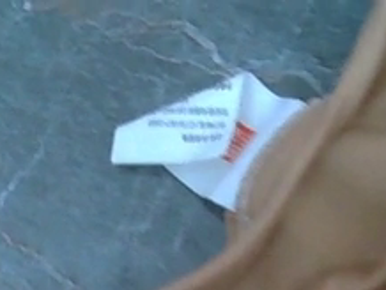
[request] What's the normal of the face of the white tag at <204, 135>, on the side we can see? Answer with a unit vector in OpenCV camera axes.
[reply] (-0.08, -0.27, -0.96)
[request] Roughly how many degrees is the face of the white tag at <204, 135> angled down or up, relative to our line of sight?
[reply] 16° up
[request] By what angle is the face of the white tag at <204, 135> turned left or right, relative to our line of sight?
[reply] 4° left
